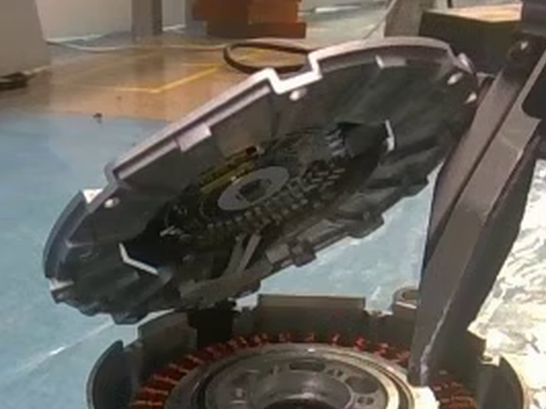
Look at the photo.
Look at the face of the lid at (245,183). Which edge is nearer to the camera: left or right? left
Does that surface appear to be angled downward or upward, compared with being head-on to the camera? down
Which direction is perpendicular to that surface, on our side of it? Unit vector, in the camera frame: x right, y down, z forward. x=0.45, y=0.81, z=-0.38
